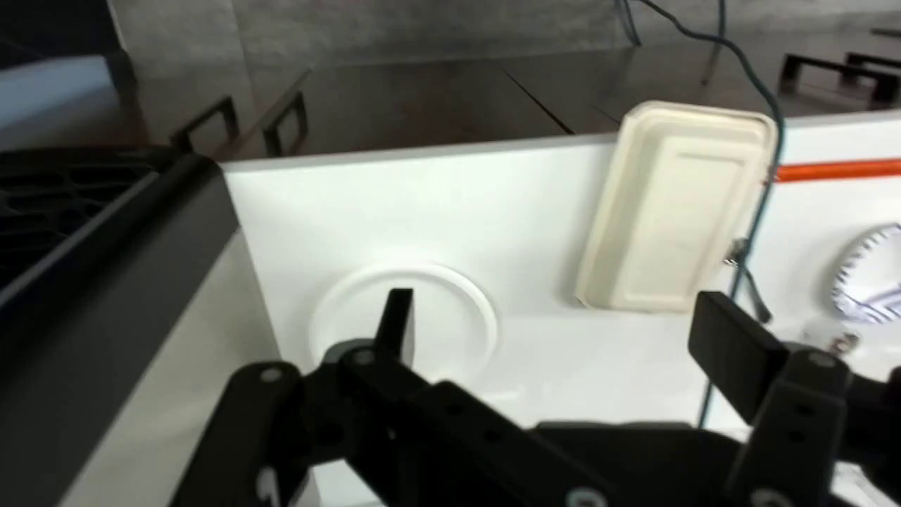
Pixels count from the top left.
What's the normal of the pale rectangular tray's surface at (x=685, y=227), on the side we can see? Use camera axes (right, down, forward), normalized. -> (0.08, 0.44, -0.89)
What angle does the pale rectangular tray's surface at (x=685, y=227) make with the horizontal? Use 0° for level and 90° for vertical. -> 4°
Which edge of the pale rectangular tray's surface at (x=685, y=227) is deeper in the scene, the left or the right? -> the right edge
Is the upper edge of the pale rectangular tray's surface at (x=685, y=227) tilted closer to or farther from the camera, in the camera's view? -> closer to the camera
